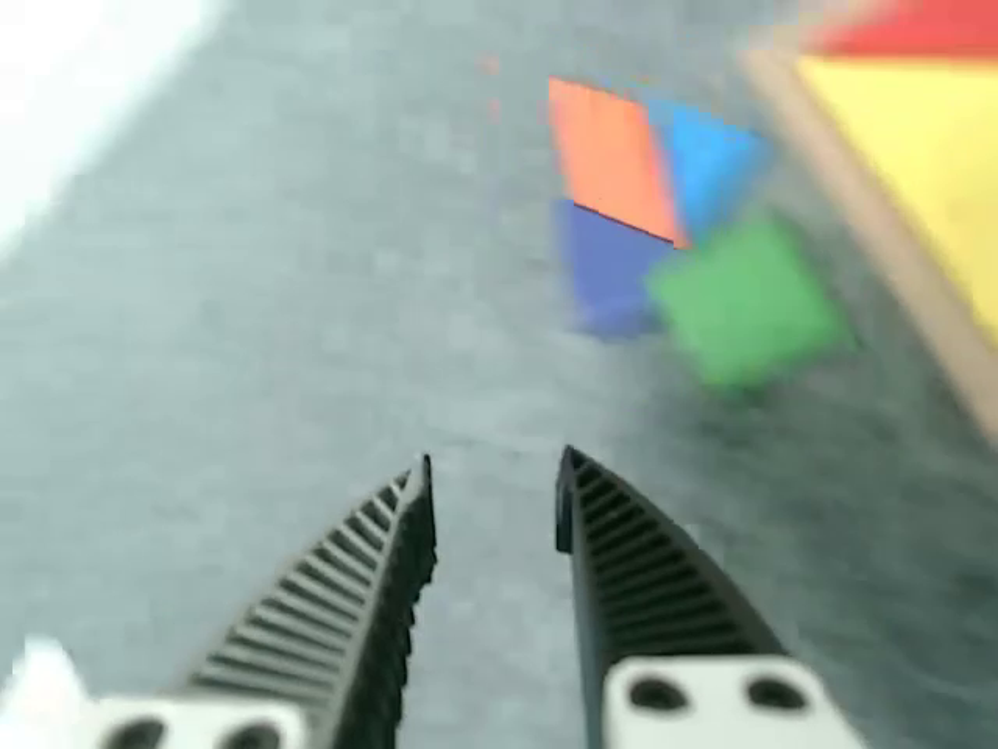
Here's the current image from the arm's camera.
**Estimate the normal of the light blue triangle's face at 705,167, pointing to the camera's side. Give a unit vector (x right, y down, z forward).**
(-0.46, -0.23, -0.86)

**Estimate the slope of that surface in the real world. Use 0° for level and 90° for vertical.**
1°

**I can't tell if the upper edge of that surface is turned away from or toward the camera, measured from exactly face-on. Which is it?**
away from the camera

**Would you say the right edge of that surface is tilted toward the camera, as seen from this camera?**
yes

